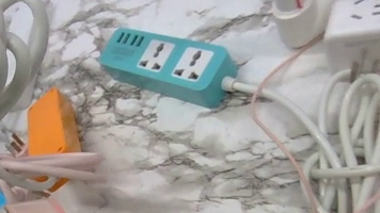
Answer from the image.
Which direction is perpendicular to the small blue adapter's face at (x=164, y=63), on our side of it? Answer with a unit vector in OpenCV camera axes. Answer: [-0.41, -0.51, -0.75]
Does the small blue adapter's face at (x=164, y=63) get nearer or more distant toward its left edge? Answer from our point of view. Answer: More distant
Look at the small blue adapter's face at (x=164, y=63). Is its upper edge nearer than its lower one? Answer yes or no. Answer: No
